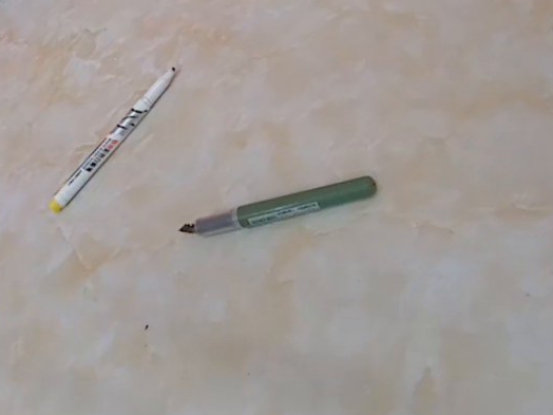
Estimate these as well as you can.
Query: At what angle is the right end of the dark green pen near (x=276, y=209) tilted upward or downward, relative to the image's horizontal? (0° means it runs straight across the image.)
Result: upward by 14°
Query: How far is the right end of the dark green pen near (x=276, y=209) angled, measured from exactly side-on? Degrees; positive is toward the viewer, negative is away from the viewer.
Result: 27
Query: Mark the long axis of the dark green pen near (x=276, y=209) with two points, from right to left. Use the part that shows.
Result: (x=376, y=184) and (x=180, y=233)
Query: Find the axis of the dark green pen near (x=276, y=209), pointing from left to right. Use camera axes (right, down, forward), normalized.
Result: (0.87, -0.21, -0.44)
